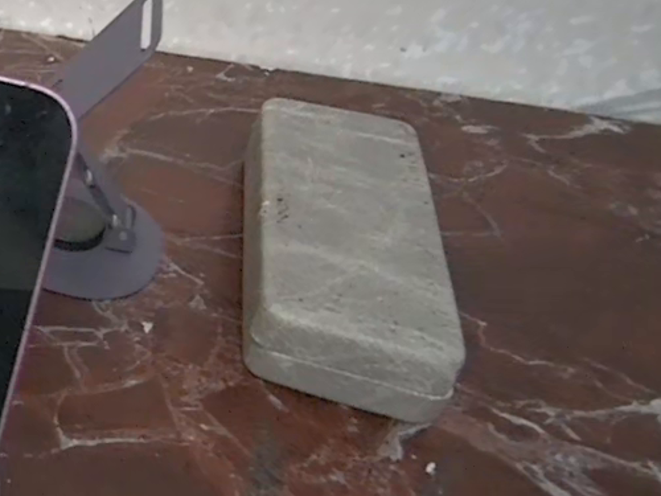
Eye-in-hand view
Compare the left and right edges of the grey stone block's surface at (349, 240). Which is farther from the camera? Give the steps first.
Normal (right, down, forward): x=0.31, y=-0.77, z=-0.56
Result: right

